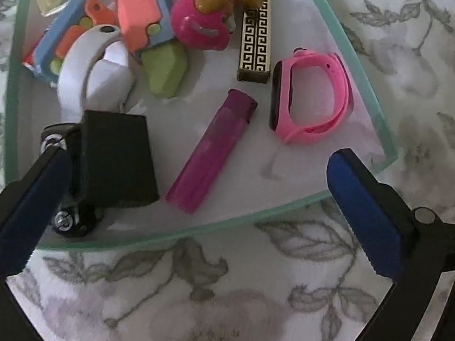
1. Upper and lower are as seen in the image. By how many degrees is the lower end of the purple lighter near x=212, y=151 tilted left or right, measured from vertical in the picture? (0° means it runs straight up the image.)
30° left
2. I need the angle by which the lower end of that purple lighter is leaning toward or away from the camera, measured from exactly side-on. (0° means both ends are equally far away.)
10° toward
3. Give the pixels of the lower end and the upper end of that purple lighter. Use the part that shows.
x=178, y=208 and x=244, y=93
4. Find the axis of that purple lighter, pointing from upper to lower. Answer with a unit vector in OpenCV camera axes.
[-0.47, 0.87, -0.13]
